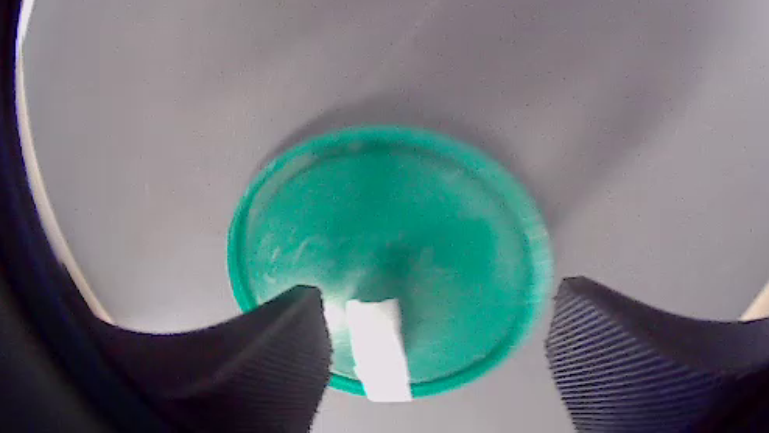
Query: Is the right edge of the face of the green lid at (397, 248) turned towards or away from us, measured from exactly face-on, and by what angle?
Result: Away by 4 degrees
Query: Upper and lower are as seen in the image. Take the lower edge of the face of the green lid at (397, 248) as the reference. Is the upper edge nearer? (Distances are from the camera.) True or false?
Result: True
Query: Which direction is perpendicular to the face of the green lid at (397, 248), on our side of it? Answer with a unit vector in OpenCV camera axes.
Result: x=0.03, y=0.28, z=-0.96
